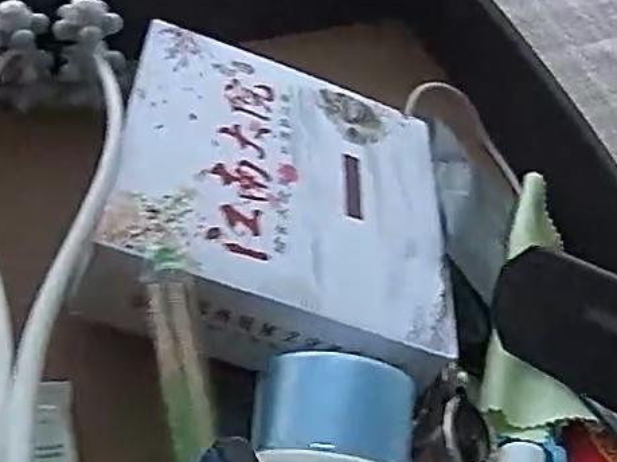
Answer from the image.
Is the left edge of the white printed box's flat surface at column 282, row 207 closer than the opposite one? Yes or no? yes
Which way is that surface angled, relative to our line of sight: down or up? up
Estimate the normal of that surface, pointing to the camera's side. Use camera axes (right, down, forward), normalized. (0.42, -0.63, -0.65)
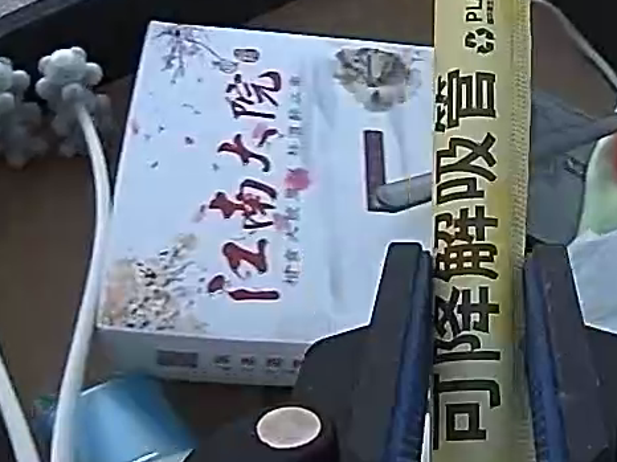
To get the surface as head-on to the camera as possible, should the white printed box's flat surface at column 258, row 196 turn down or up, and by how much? turn it down by 34 degrees
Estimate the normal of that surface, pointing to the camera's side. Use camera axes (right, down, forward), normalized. (0.07, -0.52, -0.85)
